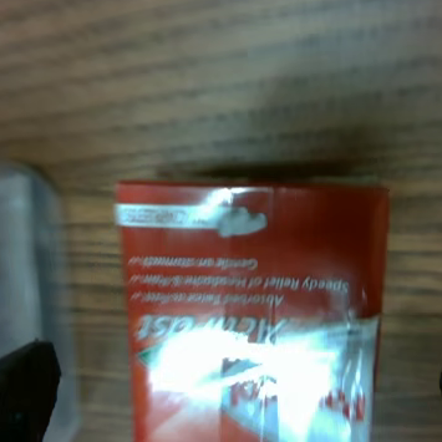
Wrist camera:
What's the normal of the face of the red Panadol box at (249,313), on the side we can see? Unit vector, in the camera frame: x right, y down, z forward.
x=-0.13, y=0.22, z=-0.97
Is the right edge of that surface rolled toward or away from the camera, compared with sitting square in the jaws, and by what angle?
4 degrees toward
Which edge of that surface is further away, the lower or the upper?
Lower
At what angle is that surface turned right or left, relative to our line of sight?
4 degrees left
